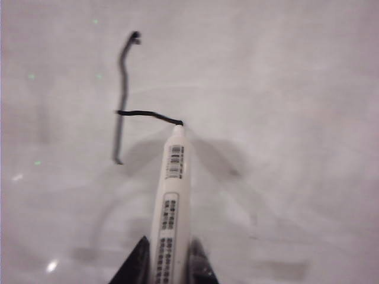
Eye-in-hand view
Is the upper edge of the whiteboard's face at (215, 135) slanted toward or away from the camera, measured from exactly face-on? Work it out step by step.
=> Normal (right, down, forward): (-0.10, 0.40, -0.91)
Result: toward
